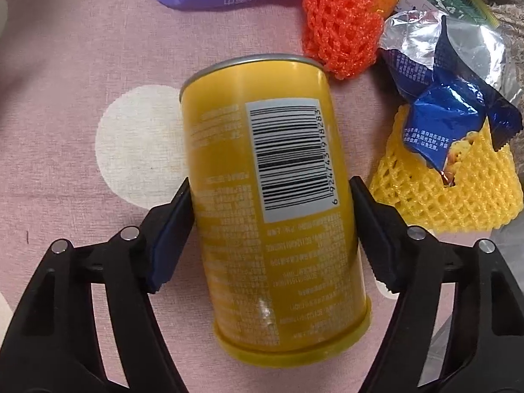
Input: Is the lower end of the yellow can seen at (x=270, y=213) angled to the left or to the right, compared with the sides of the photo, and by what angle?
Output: 9 degrees to the right
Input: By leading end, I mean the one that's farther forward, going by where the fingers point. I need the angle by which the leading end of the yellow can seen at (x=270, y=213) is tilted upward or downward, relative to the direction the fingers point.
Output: 60 degrees upward
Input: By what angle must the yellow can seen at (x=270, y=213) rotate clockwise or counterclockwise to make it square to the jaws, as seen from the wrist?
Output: turn it 10 degrees clockwise
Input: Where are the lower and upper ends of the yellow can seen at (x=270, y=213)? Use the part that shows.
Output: (x=296, y=365) and (x=248, y=56)
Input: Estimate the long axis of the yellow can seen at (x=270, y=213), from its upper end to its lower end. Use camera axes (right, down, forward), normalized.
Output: (0.14, 0.99, 0.05)
